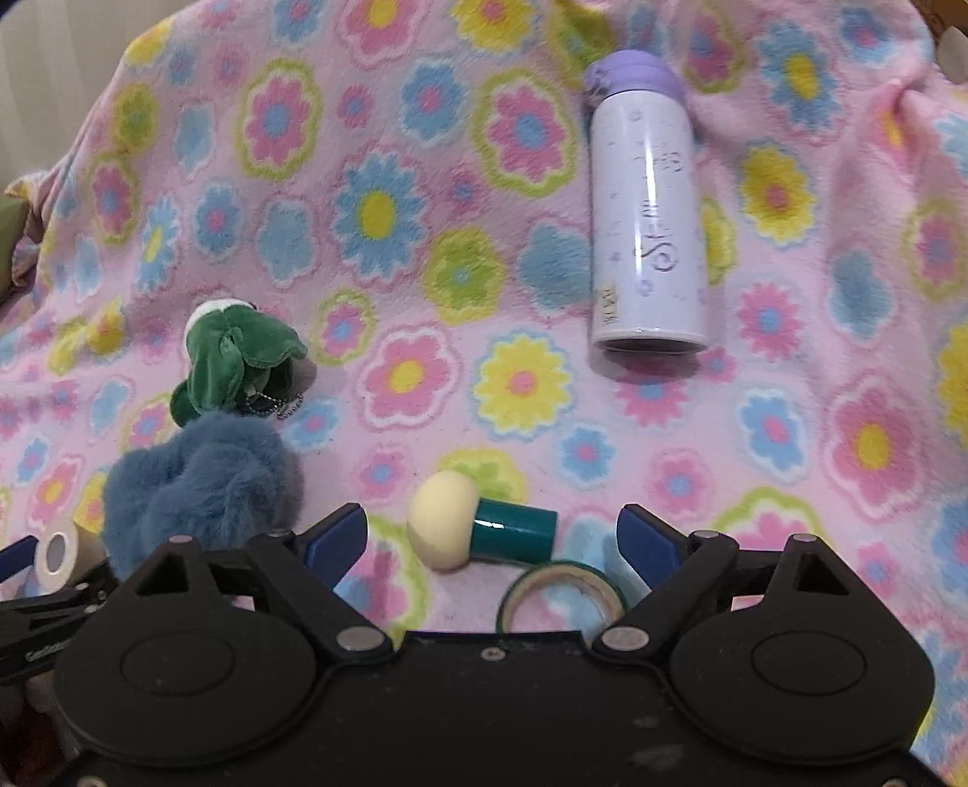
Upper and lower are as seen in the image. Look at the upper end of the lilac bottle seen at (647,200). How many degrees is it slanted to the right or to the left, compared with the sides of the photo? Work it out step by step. Ends: upper (626,50); lower (654,353)
Result: 5 degrees left
